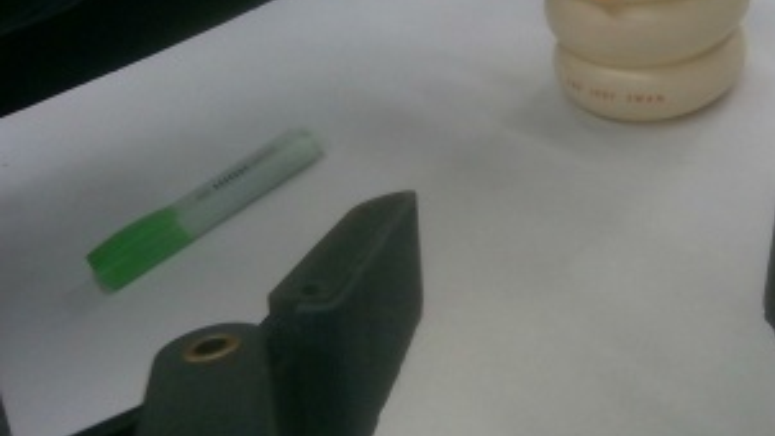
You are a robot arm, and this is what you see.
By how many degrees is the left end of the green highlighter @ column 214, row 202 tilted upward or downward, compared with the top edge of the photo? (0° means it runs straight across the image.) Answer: 33 degrees downward
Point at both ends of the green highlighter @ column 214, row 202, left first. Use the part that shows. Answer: column 95, row 279 and column 314, row 136
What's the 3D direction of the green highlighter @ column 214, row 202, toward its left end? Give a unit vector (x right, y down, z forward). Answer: [-0.75, 0.61, -0.24]
